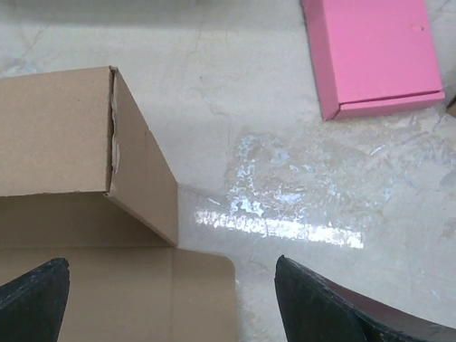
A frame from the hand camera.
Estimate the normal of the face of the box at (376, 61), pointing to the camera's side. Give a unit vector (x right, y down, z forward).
x=-0.01, y=-0.26, z=-0.97
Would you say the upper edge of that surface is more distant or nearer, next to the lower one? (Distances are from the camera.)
More distant
